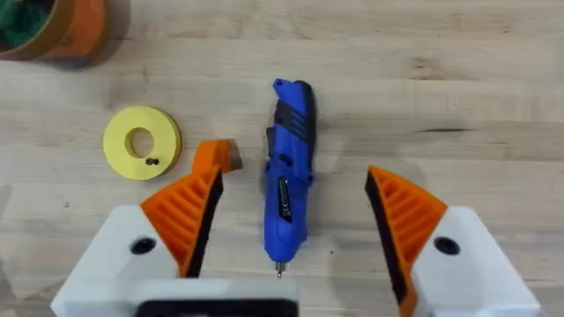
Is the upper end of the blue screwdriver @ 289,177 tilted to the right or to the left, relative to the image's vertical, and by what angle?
6° right

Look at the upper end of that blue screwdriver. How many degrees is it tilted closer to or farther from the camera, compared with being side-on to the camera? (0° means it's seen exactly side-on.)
3° closer

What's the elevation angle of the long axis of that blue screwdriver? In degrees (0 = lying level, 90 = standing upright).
3°

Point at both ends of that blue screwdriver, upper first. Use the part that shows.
299,80 and 279,277

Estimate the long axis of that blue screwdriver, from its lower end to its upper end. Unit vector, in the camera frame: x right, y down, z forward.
(0.10, -0.99, 0.00)

